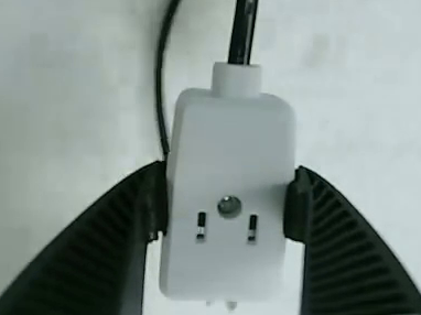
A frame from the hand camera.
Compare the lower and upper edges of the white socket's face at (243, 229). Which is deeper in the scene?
Lower

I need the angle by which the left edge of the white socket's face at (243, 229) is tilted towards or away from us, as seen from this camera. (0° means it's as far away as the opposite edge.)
7 degrees towards

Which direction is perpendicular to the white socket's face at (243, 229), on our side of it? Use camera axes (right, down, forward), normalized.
[0.05, 0.14, -0.99]

